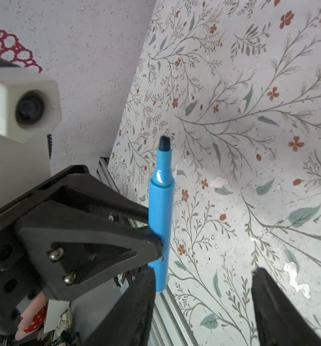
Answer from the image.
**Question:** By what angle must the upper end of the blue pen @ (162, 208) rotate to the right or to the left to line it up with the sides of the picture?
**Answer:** 0°

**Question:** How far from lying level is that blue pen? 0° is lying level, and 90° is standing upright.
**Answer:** 20°

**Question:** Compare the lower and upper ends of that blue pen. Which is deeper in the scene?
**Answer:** lower

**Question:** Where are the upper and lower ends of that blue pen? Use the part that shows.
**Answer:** (162, 136) and (162, 292)

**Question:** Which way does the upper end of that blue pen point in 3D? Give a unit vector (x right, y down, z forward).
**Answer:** x=0.00, y=-0.88, z=-0.47

